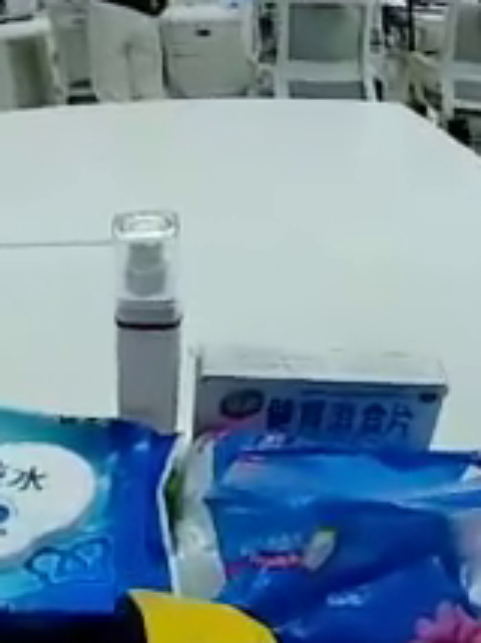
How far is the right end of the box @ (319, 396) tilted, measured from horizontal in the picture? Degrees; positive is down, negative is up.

4

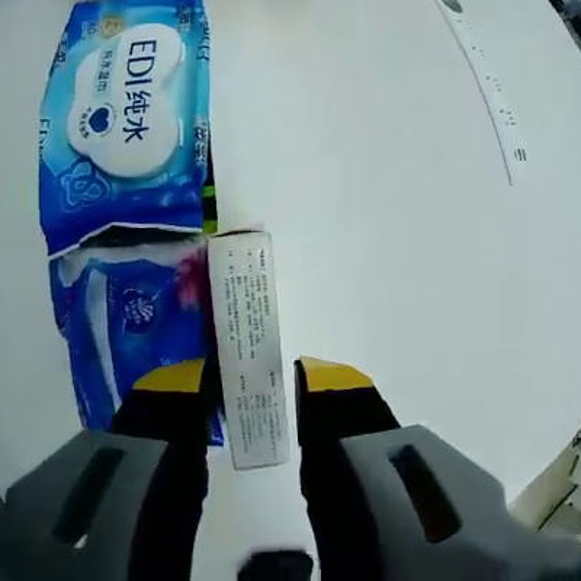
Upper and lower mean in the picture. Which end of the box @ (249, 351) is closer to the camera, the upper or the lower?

the upper end

